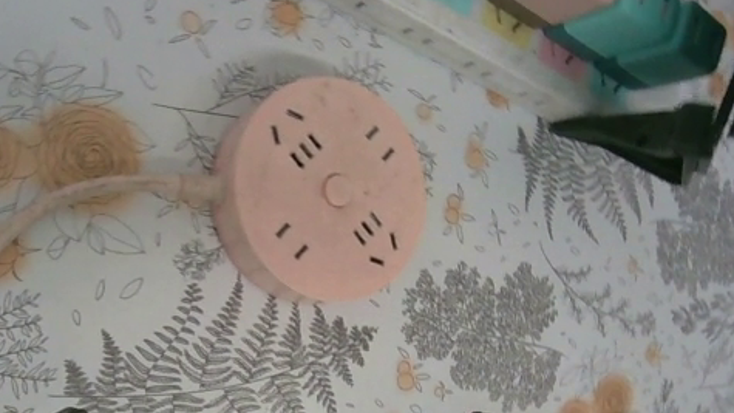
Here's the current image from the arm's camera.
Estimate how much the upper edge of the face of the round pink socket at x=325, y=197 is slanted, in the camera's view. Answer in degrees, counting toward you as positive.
-10
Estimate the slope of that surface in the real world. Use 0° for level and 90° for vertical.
0°.
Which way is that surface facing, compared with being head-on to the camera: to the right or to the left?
Right.
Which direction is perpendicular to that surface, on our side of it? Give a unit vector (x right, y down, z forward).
x=0.57, y=-0.13, z=-0.81
